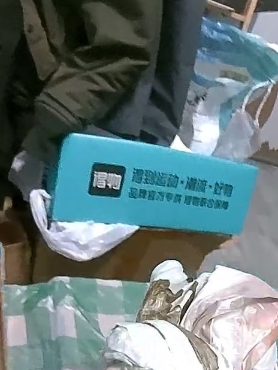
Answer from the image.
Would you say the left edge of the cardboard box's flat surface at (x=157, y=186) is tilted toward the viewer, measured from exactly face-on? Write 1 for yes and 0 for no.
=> 1
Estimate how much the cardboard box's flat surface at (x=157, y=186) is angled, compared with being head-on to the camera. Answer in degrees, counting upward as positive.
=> -16
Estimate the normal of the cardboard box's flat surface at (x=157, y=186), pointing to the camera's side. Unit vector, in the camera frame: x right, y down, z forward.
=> (0.32, 0.25, -0.91)
